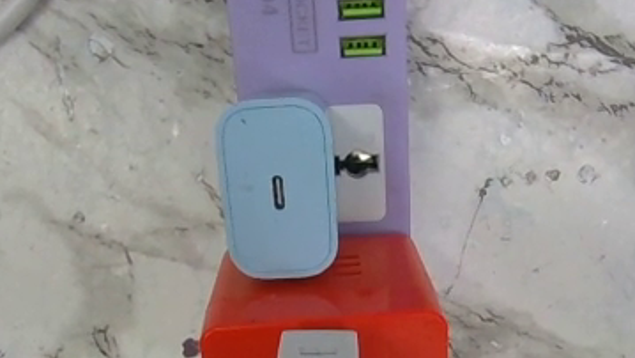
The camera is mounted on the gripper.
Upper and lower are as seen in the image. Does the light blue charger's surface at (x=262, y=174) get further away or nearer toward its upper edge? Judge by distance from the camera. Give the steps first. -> Normal (right, down, forward): (-0.03, 0.15, -0.99)
Result: nearer
